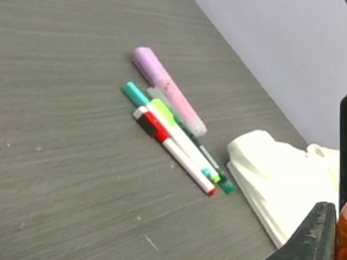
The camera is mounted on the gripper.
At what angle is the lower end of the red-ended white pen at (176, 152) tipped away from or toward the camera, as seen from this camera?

7 deg toward

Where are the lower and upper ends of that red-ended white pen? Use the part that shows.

(214, 193) and (136, 108)

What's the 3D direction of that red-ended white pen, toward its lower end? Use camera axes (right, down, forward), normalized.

(0.64, 0.75, -0.16)

